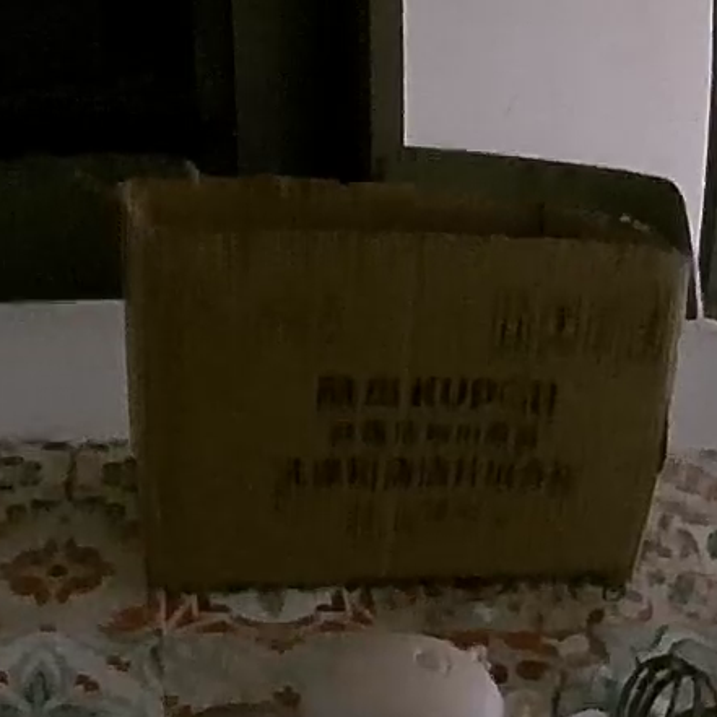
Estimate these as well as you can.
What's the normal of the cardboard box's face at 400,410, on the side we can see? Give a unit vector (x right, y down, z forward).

(0.22, 0.33, -0.92)

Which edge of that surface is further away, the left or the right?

Right.

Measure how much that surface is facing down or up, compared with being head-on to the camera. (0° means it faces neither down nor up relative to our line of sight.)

23° down.

